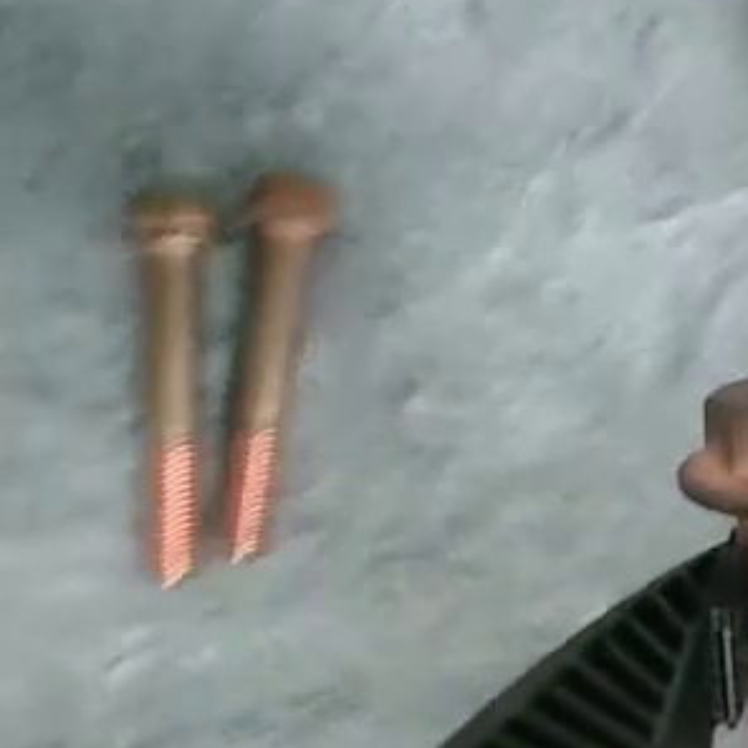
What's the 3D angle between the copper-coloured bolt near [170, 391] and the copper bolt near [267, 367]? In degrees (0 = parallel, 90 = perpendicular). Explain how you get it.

Ends: upper [168, 195]; lower [173, 587]
Axis, lower to upper (right, down, forward): x=0.00, y=-1.00, z=-0.03
Other ends: upper [293, 174]; lower [240, 562]
Other axis, lower to upper: x=0.13, y=-0.99, z=-0.06
Result: 8°

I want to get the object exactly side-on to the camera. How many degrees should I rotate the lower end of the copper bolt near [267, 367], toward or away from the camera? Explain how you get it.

Ends: lower [240, 562]; upper [293, 174]
Axis, upper to lower (right, down, forward): x=-0.13, y=0.99, z=0.06
Result: turn it 4° toward the camera

